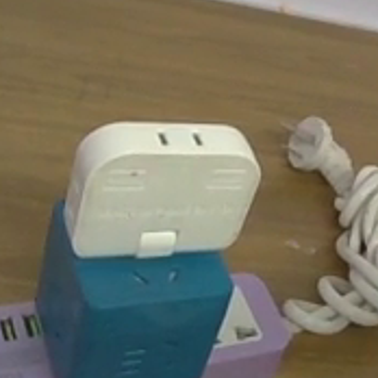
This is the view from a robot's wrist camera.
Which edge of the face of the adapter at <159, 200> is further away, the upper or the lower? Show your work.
Normal (right, down, forward): [0.27, 0.68, -0.68]
Result: Lower
